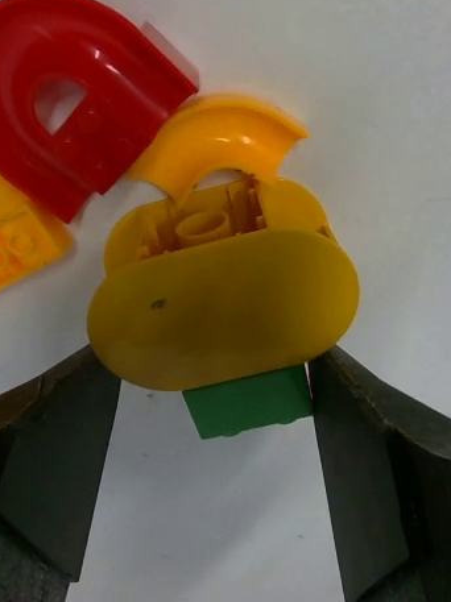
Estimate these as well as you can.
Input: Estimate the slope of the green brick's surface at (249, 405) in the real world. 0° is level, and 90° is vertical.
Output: 4 degrees.
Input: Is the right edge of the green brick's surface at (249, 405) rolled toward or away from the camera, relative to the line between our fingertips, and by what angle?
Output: Away by 6 degrees.
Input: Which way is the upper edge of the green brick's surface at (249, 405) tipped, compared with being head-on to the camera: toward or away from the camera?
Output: Toward.
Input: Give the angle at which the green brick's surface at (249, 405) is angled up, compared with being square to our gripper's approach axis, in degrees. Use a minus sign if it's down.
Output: 21
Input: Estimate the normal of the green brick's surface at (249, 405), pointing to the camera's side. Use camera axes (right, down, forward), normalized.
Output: (0.08, 0.51, -0.85)
